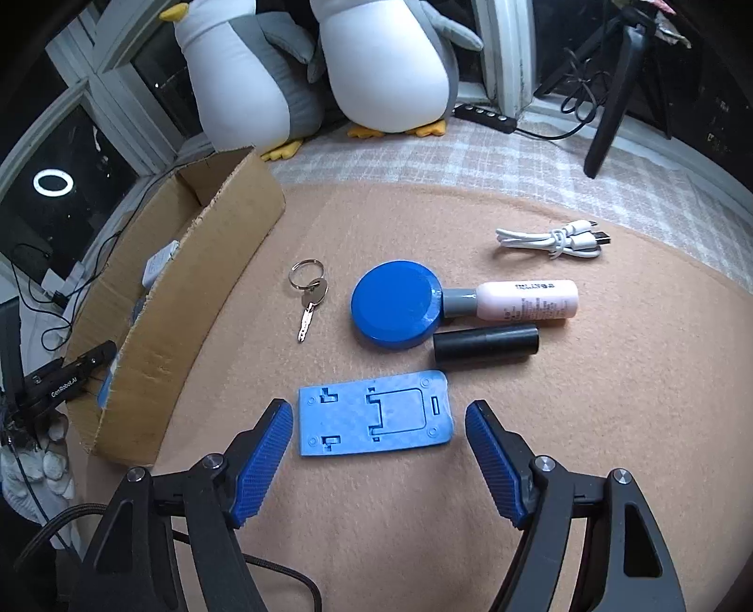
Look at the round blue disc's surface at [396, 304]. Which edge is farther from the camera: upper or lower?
Upper.
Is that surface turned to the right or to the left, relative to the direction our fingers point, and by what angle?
Left by 17°.
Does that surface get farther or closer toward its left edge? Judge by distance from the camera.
Farther.
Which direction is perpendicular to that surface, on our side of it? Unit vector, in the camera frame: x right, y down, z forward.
x=-0.24, y=-0.46, z=-0.86
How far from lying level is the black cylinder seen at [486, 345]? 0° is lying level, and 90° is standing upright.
1°.
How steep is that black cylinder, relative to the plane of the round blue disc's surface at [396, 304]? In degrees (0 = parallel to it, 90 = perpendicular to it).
1°.
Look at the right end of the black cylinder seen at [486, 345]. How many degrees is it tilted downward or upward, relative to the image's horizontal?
Up by 6°.
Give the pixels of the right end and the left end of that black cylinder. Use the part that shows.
[539, 340] and [433, 350]
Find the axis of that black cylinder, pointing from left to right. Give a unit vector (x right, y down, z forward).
x=0.97, y=-0.10, z=-0.20
